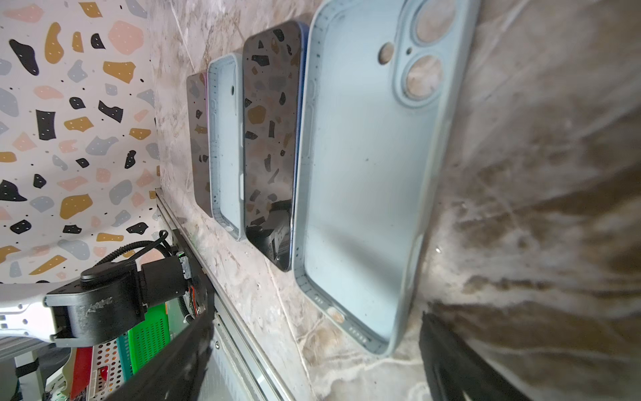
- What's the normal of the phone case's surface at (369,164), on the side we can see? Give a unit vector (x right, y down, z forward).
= (-0.72, 0.13, -0.68)
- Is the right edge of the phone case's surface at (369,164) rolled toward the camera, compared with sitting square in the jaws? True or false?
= True.
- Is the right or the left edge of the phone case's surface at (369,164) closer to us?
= Right.
